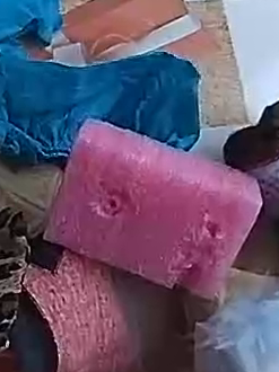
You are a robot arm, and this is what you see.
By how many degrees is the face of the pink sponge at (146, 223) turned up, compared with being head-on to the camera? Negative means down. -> -29
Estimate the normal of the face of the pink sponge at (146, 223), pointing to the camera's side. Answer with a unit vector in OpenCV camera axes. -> [-0.10, 0.44, -0.89]
